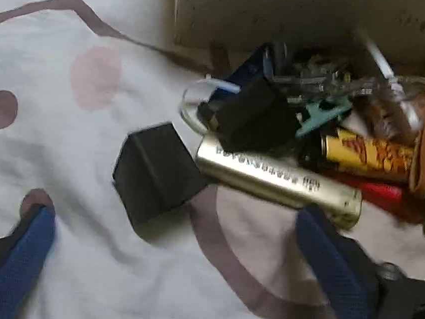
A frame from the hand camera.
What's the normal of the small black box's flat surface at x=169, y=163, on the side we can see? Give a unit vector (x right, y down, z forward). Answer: x=0.34, y=-0.53, z=-0.78
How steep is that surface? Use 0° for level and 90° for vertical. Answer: 5°
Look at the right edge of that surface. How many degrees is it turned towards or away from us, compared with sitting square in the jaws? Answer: away by 13°
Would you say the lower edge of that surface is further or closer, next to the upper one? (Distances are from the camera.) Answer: closer
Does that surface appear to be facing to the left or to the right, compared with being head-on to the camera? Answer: right
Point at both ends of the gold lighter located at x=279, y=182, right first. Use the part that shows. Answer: x=363, y=207 and x=196, y=154
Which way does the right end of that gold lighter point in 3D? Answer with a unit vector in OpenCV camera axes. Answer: x=0.95, y=0.32, z=-0.01
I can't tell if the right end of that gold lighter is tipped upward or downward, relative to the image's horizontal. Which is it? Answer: down
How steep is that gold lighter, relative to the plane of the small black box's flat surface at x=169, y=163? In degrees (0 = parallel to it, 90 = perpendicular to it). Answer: 9°
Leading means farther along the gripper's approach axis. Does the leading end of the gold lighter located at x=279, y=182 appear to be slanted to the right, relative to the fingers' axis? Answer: no
